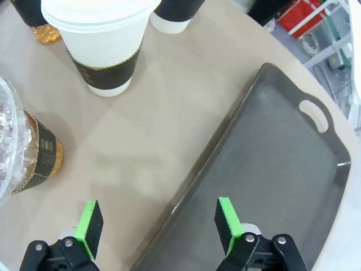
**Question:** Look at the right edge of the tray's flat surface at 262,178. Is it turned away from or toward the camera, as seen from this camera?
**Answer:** Away from the camera.

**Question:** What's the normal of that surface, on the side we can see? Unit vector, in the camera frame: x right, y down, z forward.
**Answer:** x=0.25, y=-0.17, z=-0.95

